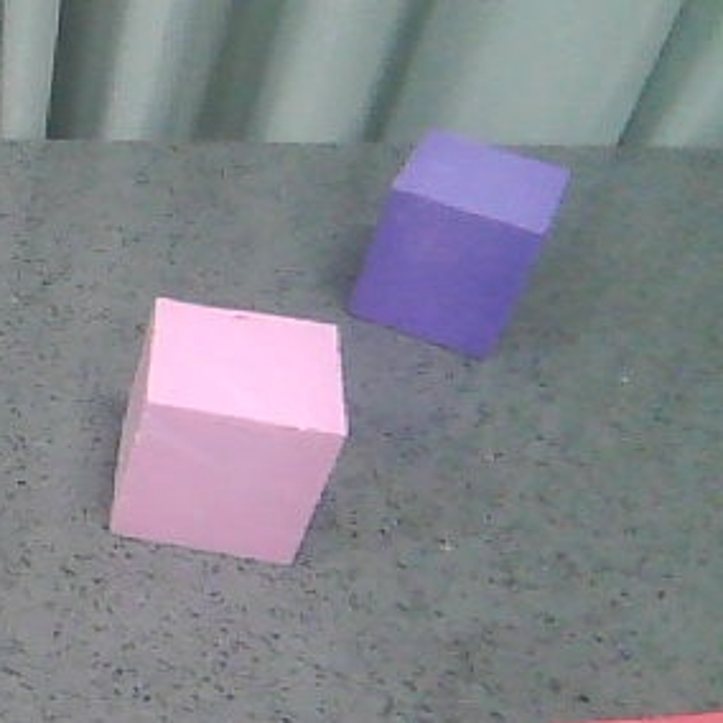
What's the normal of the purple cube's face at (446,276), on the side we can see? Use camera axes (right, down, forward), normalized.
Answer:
(-0.26, 0.49, -0.83)
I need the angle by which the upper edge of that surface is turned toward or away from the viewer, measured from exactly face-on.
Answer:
Toward by 27°.
